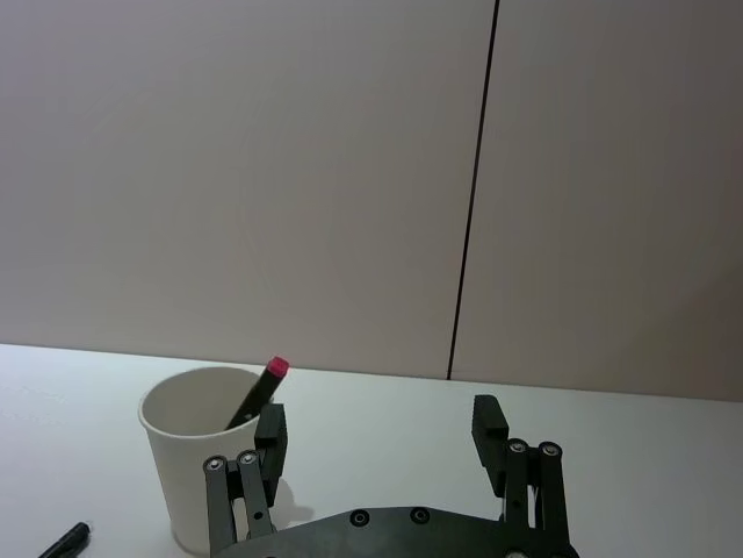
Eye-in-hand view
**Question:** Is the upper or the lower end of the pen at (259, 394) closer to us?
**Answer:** the upper end

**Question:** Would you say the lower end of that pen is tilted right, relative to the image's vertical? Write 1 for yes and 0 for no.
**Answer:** 0

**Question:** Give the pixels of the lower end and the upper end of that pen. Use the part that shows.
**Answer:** (231, 432) and (285, 359)

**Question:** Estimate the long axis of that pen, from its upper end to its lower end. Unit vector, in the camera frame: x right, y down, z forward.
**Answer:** (-0.58, 0.77, 0.27)

